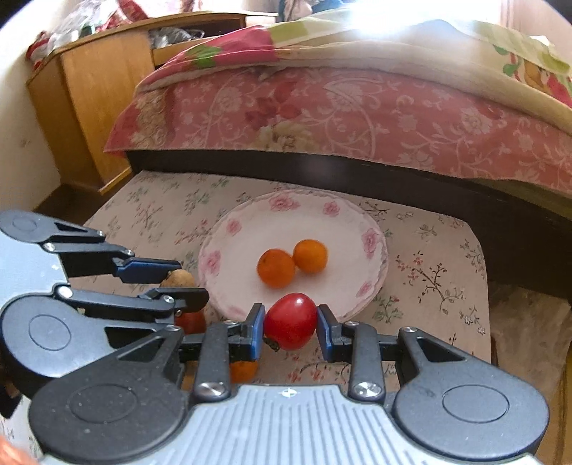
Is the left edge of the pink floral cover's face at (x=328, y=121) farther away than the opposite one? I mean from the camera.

yes

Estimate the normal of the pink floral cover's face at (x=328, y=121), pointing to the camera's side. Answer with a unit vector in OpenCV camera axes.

(-0.39, 0.34, -0.86)

